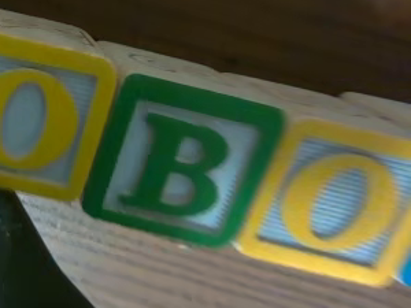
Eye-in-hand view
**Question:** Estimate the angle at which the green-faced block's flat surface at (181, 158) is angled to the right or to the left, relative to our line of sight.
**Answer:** 21 degrees to the right

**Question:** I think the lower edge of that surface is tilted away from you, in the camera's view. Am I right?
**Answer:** Yes

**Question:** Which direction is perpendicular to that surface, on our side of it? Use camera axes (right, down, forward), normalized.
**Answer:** (0.37, 0.39, -0.84)

